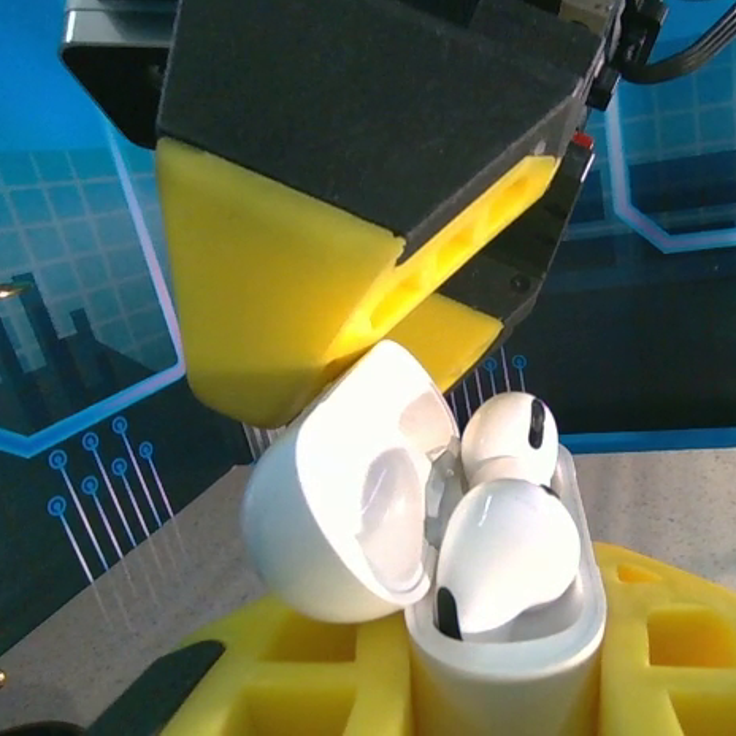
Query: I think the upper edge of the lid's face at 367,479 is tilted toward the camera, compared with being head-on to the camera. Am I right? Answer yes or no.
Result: no
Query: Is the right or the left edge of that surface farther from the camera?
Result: the right edge
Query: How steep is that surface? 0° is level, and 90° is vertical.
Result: 61°
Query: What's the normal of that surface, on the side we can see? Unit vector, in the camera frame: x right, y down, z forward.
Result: (0.72, -0.58, -0.38)
